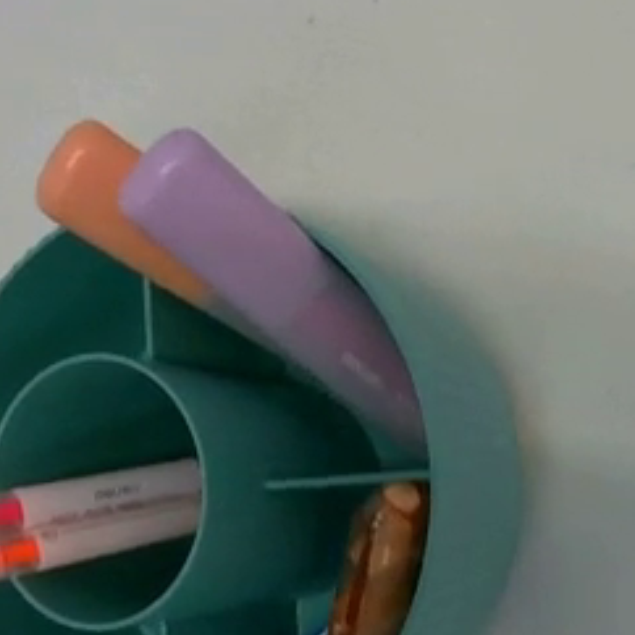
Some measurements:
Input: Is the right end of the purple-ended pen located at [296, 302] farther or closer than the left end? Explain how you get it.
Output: Ends: right [437, 438]; left [144, 153]
Axis, left to right (right, down, forward): x=0.62, y=0.60, z=0.50
Result: farther
